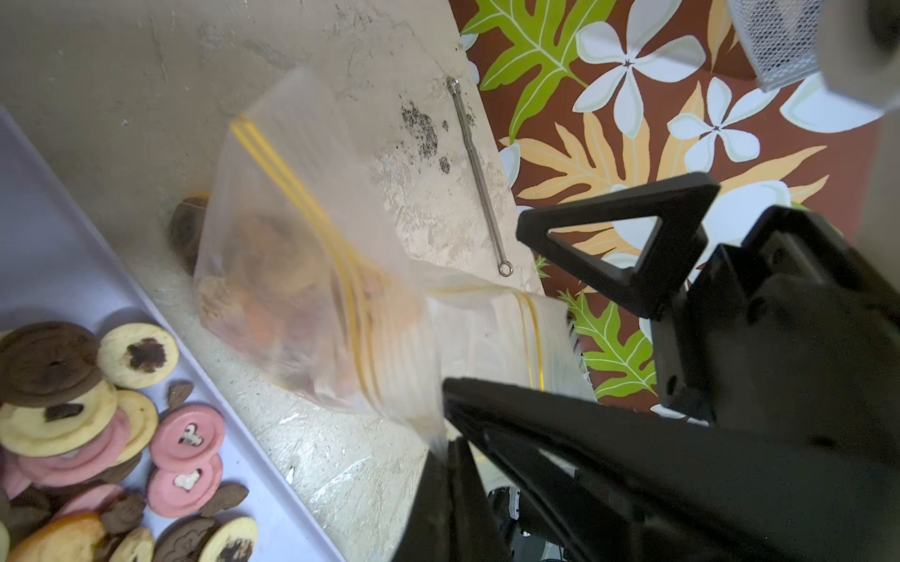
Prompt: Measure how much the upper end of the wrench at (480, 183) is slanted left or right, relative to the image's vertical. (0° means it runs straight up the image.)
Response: 16° left

